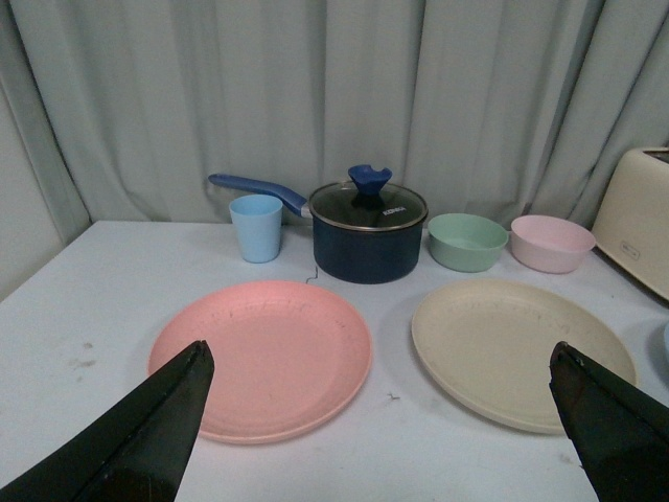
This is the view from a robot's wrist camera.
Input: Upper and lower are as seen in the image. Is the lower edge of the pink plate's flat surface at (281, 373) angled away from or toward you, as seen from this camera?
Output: Toward me
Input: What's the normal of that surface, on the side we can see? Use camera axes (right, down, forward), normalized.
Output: [0.01, -0.86, -0.50]
